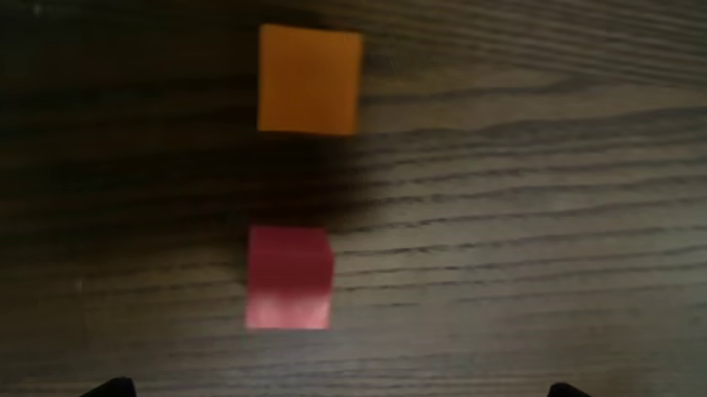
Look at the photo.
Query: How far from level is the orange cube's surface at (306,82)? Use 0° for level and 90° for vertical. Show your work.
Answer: Normal (right, down, forward): x=0.19, y=0.25, z=-0.95
Up: x=0.20, y=0.22, z=-0.95
Result: 2°
